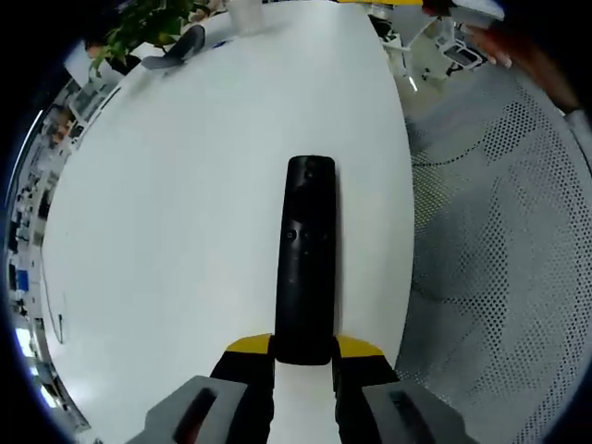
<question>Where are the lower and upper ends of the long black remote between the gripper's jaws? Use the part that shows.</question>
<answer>(301, 364) and (313, 155)</answer>
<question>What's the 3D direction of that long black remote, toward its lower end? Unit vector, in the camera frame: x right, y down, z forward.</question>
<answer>x=-0.07, y=0.96, z=-0.27</answer>
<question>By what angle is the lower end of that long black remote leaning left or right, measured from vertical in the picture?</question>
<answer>3 degrees left.</answer>
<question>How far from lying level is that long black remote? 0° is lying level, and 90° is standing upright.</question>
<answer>1 degree.</answer>
